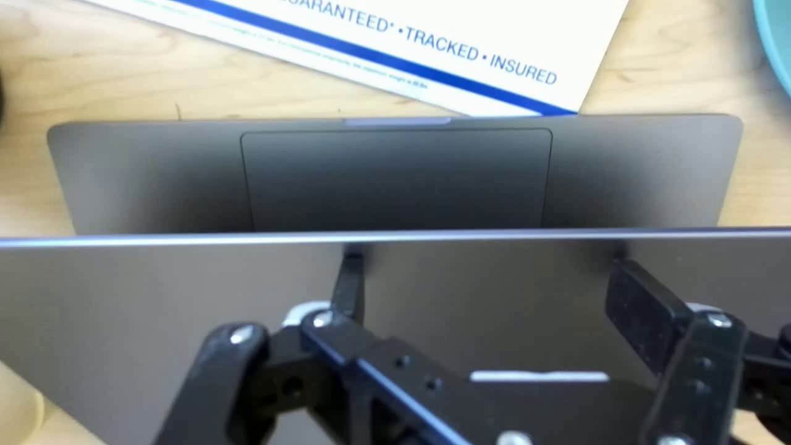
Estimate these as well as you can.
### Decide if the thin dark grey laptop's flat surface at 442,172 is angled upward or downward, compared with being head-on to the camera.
Downward.

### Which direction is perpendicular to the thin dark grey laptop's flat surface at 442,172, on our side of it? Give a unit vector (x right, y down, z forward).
(0.01, 0.34, -0.94)

